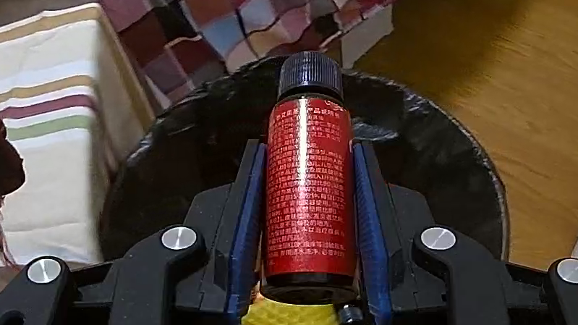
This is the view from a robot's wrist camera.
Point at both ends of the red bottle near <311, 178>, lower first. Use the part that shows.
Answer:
<311, 303> and <311, 52>
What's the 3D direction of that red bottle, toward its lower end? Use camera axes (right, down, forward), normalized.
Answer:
x=-0.03, y=0.88, z=-0.48
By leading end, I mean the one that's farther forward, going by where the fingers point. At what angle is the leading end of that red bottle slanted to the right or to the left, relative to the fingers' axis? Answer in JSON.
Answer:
{"direction": "none", "degrees": 0}
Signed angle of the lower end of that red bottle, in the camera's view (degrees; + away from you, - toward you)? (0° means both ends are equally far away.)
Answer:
-29
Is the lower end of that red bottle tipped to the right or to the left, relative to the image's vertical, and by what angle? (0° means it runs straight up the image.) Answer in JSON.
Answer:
{"direction": "none", "degrees": 0}
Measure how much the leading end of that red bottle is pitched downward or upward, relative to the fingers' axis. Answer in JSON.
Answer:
{"direction": "up", "degrees": 31}
